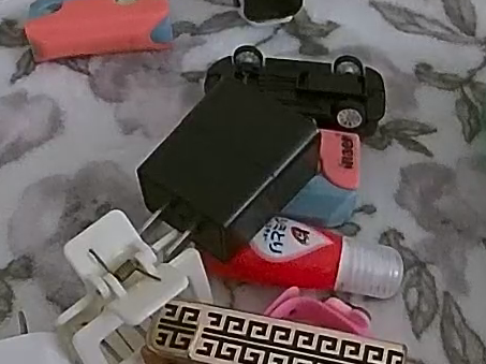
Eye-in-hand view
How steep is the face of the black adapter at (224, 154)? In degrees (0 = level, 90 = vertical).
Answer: 6°
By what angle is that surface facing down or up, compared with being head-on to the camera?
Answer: 35° up
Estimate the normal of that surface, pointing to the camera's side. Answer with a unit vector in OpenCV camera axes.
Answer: (-0.01, -0.54, -0.84)
